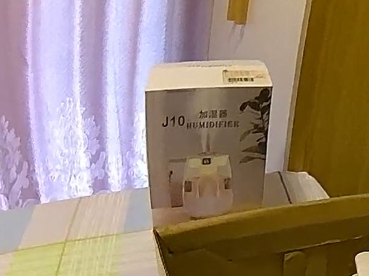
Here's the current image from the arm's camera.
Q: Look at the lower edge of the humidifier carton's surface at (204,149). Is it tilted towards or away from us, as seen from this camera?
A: away
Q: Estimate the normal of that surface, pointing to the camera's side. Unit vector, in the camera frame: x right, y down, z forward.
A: x=-0.02, y=0.34, z=-0.94
